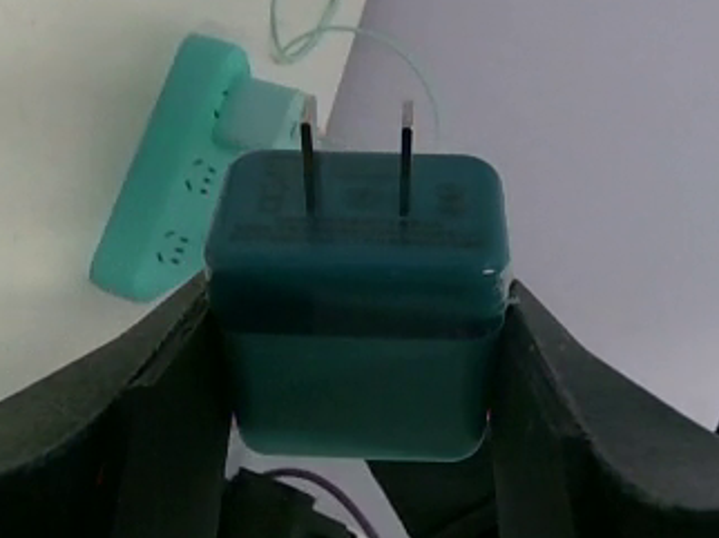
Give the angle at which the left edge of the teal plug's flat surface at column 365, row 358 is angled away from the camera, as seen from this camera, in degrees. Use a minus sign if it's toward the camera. 5
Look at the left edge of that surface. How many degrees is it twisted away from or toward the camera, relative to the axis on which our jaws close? 1 deg away
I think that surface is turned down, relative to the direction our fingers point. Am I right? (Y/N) N
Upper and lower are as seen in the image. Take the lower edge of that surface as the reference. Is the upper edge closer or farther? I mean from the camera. closer
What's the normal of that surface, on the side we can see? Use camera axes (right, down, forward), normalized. [-0.07, 0.69, -0.72]
